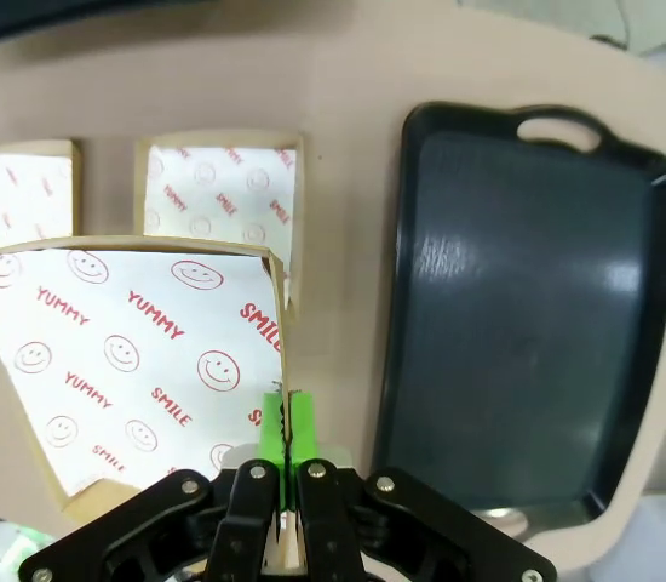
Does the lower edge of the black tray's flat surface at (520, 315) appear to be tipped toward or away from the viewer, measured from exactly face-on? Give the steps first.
Normal (right, down, forward): x=0.03, y=0.19, z=-0.98
Result: Away

